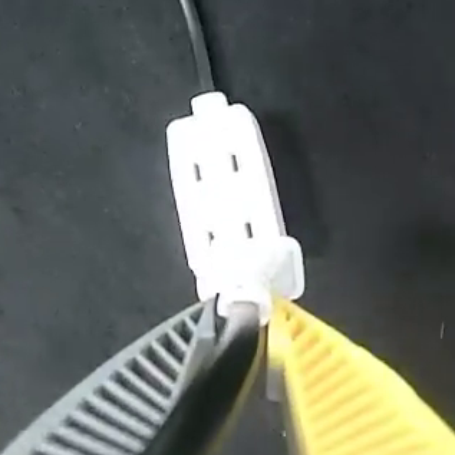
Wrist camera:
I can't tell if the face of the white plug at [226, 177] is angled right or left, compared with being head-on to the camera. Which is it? Left.
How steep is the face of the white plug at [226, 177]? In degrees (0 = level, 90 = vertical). 13°.
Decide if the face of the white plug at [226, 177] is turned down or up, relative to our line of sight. Up.
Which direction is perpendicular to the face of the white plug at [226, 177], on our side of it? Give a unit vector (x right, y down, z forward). (-0.27, -0.27, -0.93)
